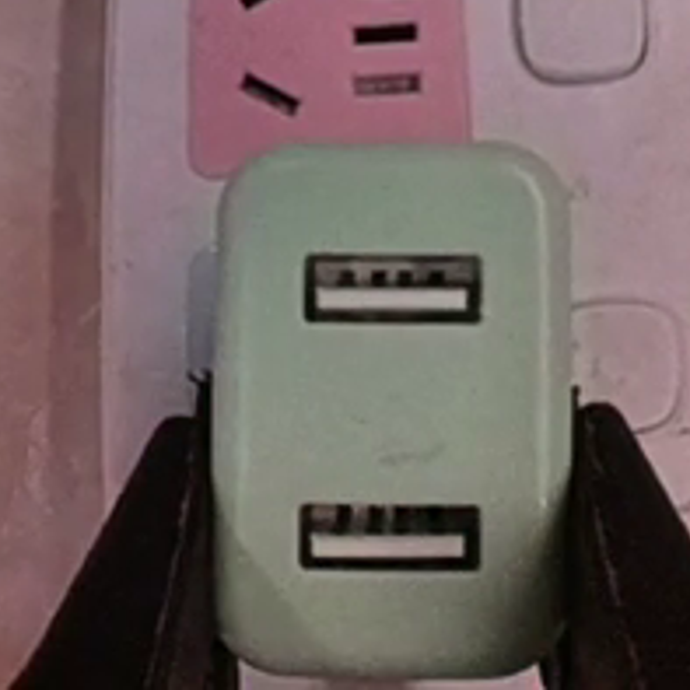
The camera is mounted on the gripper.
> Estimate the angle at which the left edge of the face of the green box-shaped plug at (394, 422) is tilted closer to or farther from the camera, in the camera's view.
0°.
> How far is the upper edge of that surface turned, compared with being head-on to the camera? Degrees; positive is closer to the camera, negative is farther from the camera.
3
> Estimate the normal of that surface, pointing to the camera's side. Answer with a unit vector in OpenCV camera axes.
(-0.04, 0.00, -1.00)
